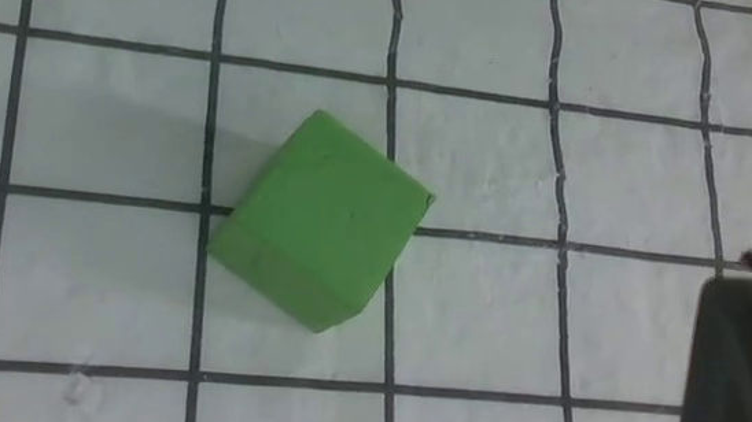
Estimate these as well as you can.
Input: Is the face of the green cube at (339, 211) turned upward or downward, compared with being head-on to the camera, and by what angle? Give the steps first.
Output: Normal (right, down, forward): [0.32, -0.23, -0.92]
Result: 14° up.
